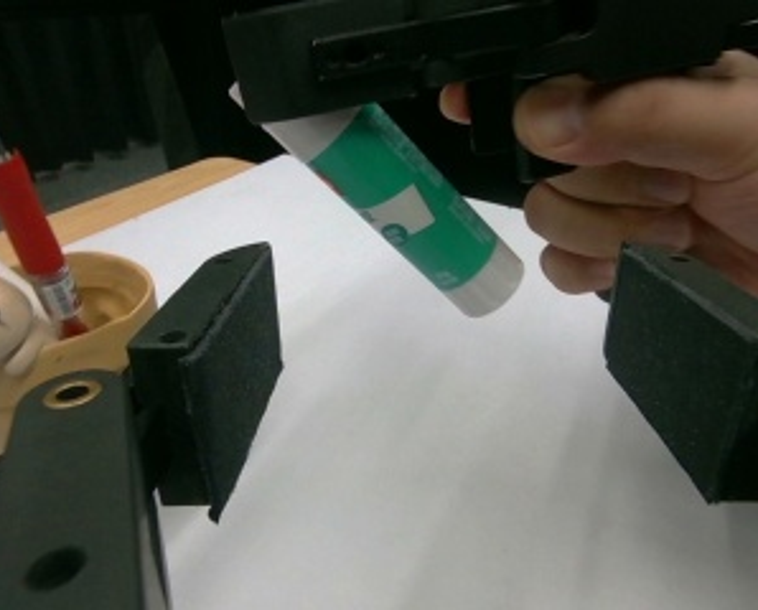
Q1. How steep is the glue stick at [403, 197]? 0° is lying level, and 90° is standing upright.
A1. 43 degrees

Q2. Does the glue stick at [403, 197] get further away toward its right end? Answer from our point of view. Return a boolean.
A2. true

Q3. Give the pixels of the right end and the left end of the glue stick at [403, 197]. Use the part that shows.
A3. [509, 296] and [290, 91]

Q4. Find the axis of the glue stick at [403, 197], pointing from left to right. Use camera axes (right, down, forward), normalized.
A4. (0.71, 0.55, 0.44)

